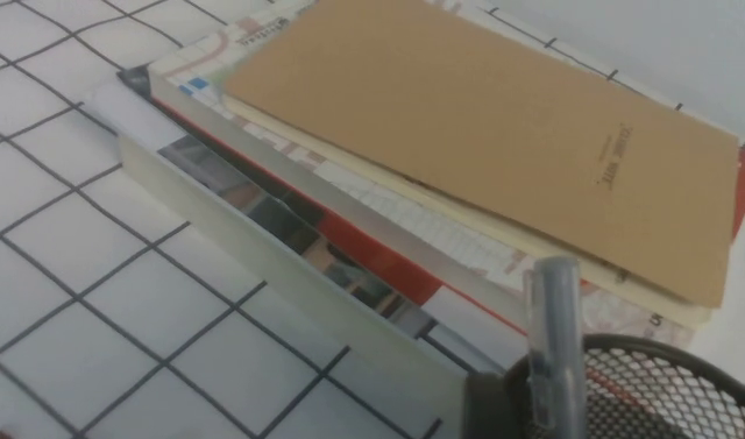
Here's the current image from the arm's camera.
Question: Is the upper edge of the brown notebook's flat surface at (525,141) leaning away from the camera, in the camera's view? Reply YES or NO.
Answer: YES

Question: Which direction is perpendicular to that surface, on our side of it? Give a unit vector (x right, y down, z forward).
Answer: [0.19, -0.72, -0.67]

